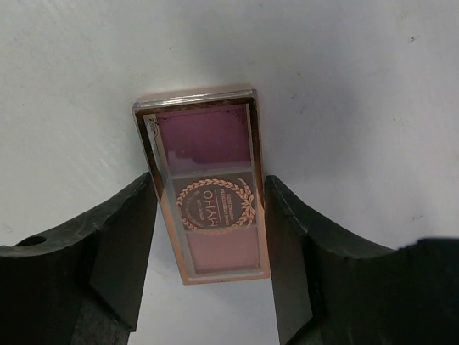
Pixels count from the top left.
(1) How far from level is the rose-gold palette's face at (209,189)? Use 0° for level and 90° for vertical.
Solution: 2 degrees
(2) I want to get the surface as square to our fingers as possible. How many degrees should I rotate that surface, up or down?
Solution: Turn it down by 20 degrees
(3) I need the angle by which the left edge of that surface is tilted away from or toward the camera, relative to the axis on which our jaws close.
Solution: 0 degrees
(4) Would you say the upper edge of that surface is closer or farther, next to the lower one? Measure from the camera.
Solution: Closer
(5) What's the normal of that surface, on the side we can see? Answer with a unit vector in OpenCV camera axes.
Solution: x=0.02, y=0.58, z=-0.81
